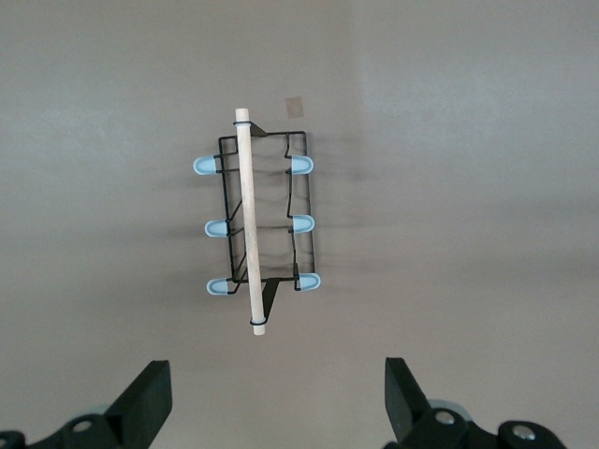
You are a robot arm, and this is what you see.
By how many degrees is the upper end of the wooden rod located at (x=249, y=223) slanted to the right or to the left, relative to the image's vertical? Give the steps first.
Ends: upper (x=241, y=108); lower (x=258, y=335)
Result: left by 4°

